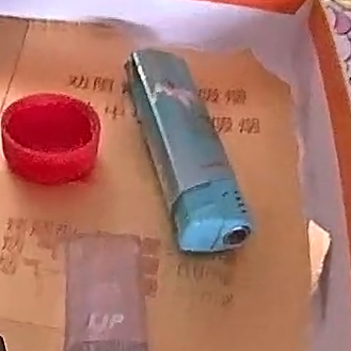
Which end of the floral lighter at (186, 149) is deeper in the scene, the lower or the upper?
Upper
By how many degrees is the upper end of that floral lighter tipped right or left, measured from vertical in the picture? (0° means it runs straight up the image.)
19° left
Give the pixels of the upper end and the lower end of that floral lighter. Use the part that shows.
(148, 46) and (220, 253)
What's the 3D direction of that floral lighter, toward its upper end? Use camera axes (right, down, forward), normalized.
(-0.22, -0.70, 0.68)
